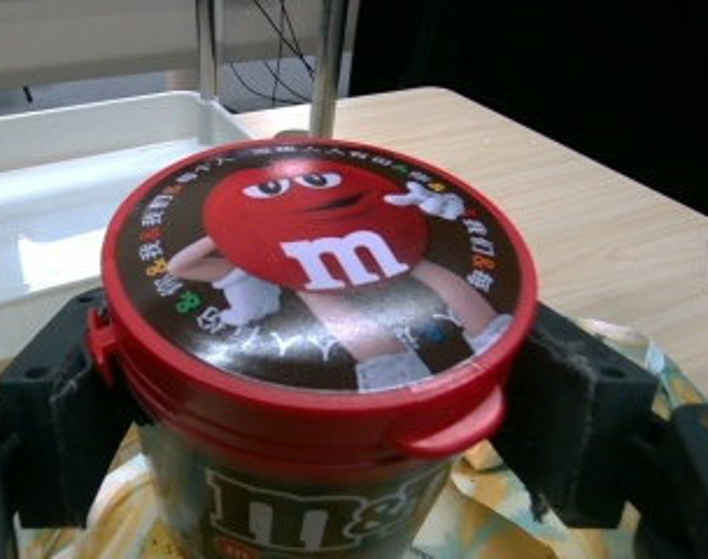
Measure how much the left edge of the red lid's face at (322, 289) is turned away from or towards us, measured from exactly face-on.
8° towards
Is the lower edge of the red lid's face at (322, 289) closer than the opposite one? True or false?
true
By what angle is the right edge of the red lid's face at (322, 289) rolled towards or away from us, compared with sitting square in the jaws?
1° away
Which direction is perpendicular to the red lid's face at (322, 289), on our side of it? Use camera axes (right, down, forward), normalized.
[0.14, -0.75, -0.65]
